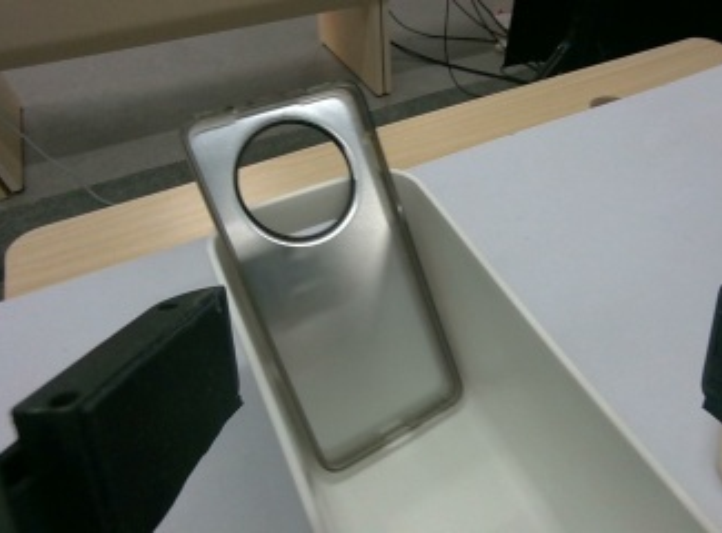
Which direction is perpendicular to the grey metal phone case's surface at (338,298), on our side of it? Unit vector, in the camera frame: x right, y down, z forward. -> [0.28, 0.07, -0.96]
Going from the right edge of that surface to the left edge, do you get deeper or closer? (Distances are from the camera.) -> Closer.
